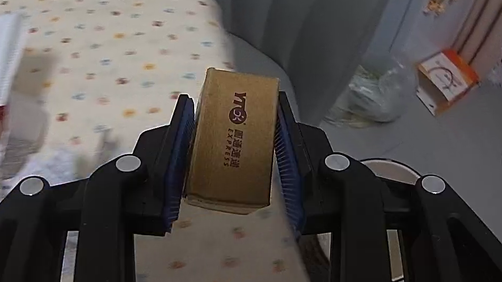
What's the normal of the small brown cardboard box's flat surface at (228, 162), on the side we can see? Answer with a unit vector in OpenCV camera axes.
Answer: [0.15, -0.14, -0.98]
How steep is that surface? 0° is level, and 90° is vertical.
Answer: 21 deg
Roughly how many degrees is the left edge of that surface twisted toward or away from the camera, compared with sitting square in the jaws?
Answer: 4 deg toward
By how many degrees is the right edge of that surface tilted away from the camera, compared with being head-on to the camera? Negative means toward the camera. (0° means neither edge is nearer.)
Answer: 5
